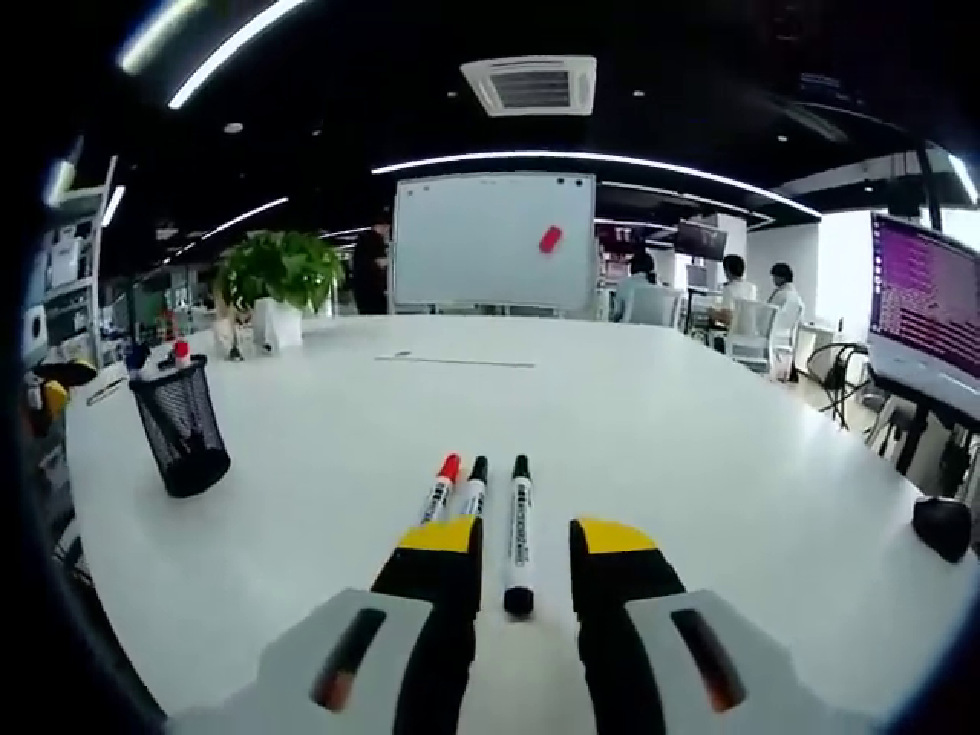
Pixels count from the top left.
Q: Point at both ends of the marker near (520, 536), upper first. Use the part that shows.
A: (522, 455) and (518, 616)
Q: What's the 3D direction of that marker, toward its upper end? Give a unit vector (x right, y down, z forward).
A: x=0.11, y=-0.28, z=0.95
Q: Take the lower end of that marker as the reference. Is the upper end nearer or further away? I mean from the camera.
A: Further away.
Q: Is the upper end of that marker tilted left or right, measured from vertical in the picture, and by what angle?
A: Right by 2 deg.
